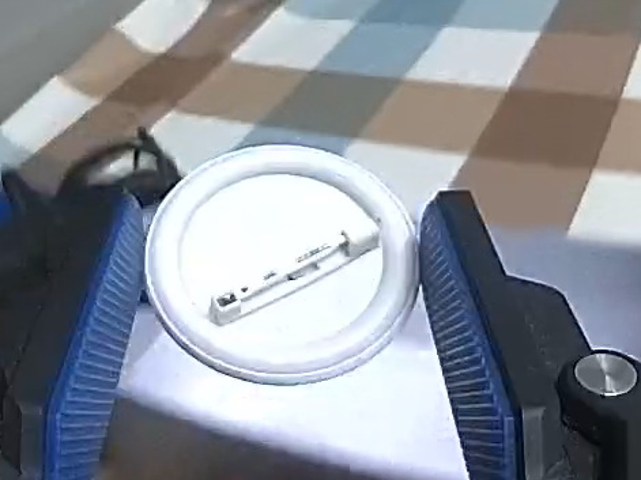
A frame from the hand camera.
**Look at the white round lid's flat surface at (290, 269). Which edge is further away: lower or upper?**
Upper

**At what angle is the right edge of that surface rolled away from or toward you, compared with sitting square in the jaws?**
0°

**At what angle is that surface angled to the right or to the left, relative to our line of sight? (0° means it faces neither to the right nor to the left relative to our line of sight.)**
1° right

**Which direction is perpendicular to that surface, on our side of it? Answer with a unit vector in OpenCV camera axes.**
x=0.04, y=-0.40, z=-0.92

